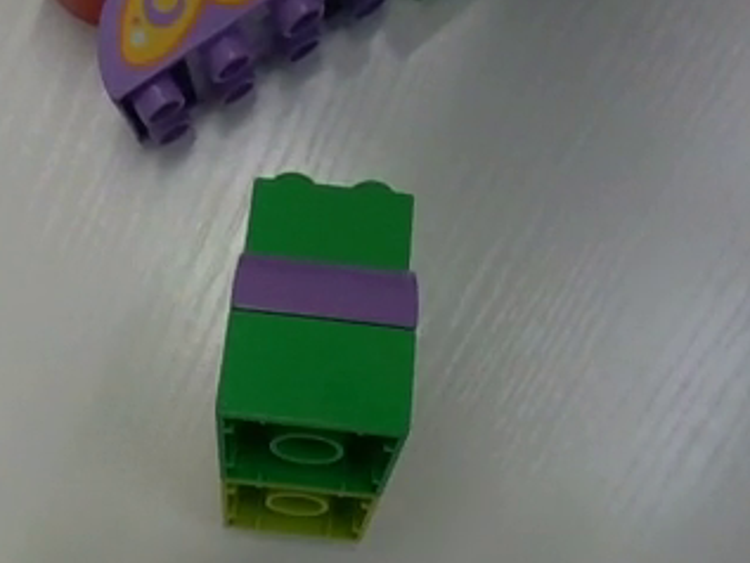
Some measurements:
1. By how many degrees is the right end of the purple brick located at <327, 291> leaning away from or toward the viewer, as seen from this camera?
4° toward
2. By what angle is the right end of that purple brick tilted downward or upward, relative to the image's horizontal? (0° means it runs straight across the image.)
7° down
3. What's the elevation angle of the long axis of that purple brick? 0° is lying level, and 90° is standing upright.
5°
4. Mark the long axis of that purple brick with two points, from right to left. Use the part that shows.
<420, 304> and <233, 279>
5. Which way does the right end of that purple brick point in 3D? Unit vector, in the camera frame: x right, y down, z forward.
x=0.99, y=0.14, z=-0.02
